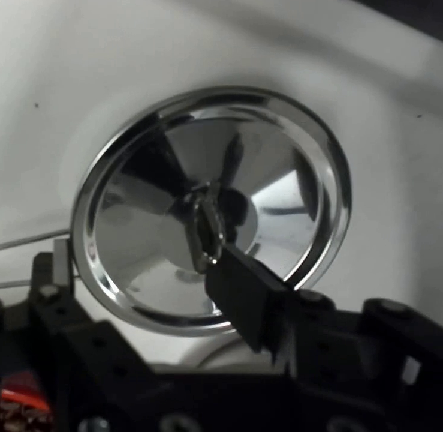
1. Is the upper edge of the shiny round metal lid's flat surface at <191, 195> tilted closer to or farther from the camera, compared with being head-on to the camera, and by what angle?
22° closer.
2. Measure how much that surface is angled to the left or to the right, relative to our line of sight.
15° right.
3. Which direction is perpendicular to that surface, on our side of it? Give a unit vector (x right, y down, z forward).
x=0.30, y=0.41, z=-0.86
